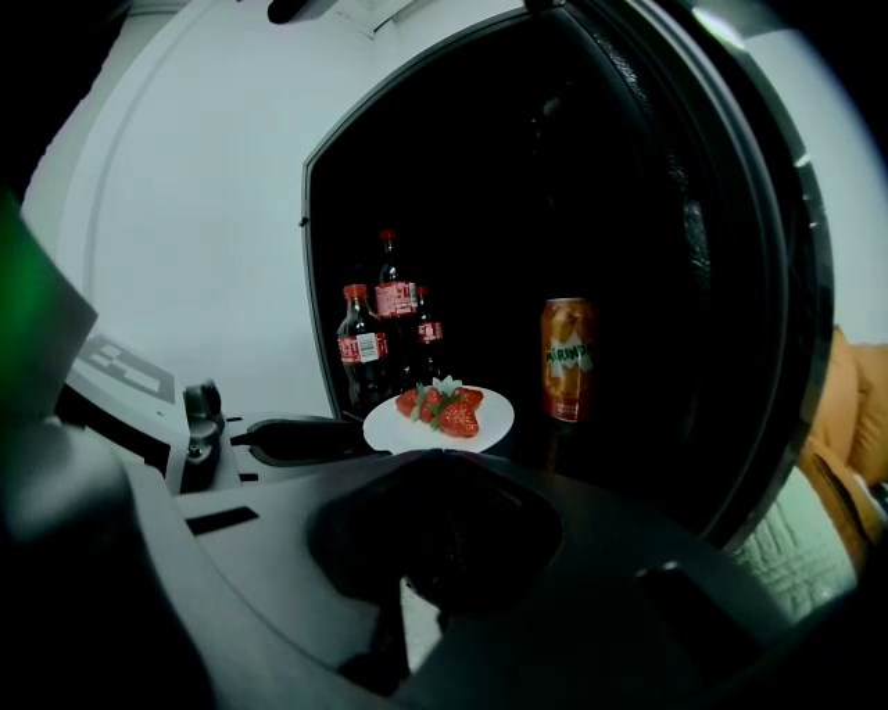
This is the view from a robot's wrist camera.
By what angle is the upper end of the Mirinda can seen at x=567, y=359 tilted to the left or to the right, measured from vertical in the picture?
2 degrees right.

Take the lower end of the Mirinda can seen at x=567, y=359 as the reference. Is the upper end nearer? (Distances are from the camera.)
Yes.

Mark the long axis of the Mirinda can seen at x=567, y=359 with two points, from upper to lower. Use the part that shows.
x=567, y=299 and x=563, y=420

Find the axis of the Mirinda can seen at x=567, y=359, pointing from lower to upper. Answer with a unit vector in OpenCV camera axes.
(-0.10, -0.97, -0.21)

